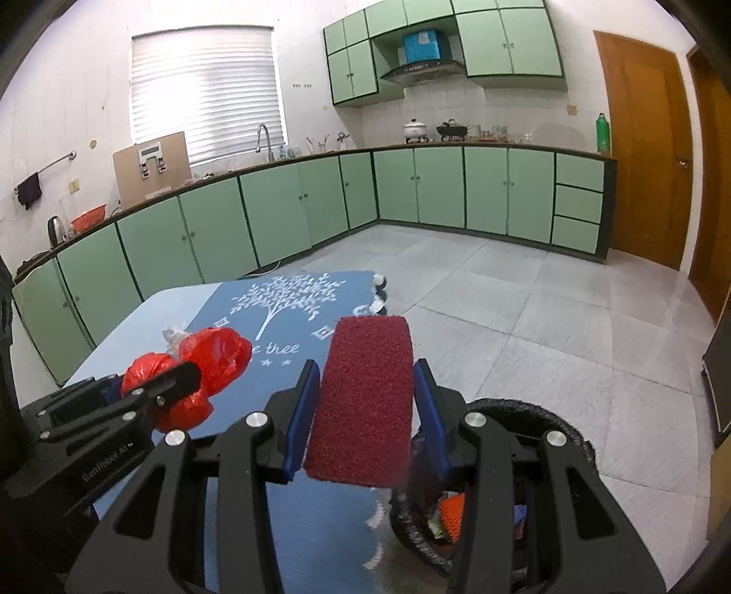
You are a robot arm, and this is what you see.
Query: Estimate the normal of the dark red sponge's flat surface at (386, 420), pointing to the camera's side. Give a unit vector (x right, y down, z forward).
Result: x=0.03, y=-0.70, z=-0.72
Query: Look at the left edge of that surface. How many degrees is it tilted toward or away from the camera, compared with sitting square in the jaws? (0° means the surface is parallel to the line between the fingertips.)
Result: toward the camera by 2°
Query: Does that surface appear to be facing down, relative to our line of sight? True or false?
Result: false
